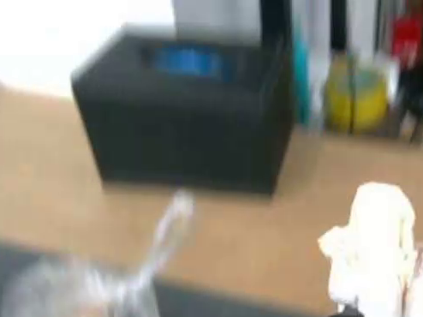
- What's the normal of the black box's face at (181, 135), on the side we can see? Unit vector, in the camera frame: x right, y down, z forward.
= [-0.32, 0.52, -0.79]
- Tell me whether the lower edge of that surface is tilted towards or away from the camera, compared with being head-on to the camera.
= away
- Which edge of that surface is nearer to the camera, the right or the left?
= right
